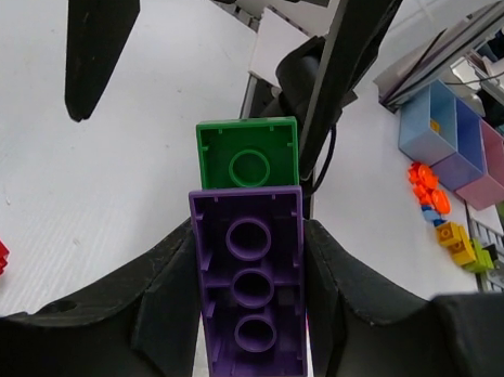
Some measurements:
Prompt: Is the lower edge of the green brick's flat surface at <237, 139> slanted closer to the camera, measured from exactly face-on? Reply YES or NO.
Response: NO

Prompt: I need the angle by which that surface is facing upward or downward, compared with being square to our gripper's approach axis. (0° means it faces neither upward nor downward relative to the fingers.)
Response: up by 32 degrees

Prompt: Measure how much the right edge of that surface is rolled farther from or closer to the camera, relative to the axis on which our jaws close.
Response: closer by 3 degrees

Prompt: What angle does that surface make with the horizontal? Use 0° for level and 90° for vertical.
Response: 64 degrees

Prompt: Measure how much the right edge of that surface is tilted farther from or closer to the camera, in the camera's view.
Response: closer by 7 degrees

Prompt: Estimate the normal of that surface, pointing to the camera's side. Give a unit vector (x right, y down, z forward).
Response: (-0.09, 0.35, -0.93)

